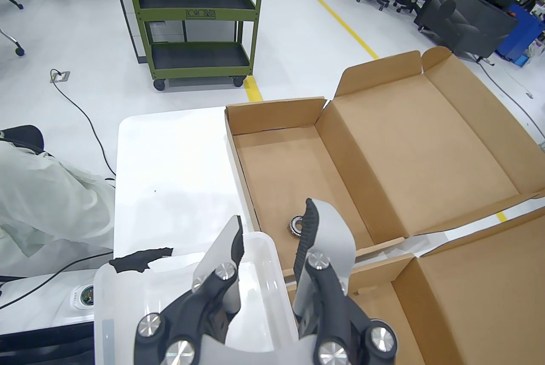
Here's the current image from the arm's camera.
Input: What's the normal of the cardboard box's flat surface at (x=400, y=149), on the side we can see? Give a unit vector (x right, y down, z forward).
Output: (-0.19, -0.45, -0.87)
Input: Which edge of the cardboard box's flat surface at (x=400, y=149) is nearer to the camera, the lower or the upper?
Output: lower
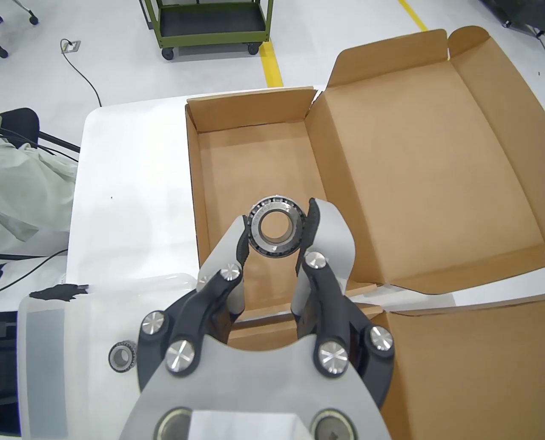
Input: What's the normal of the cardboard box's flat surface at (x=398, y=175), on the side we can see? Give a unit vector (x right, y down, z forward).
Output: (-0.25, -0.18, -0.95)
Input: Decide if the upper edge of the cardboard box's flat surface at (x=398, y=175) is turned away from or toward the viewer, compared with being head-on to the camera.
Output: away
